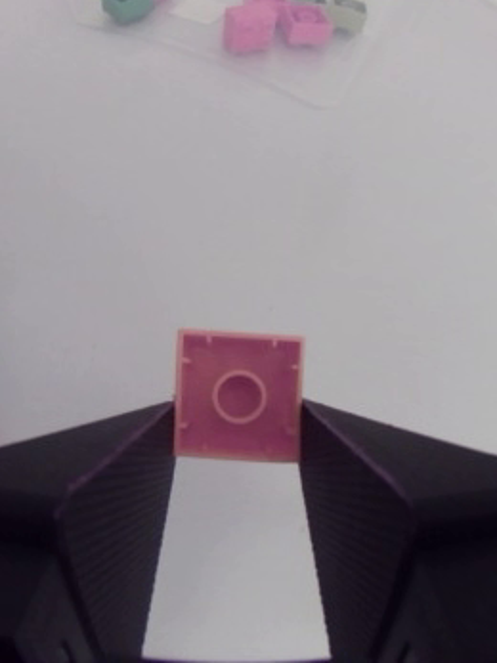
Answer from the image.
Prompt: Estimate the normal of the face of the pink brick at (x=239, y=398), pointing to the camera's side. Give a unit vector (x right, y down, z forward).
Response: x=-0.03, y=-0.09, z=-1.00

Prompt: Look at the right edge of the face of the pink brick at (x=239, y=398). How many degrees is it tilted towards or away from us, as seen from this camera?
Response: 3° towards us

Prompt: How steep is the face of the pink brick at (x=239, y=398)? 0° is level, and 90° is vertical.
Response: 15°

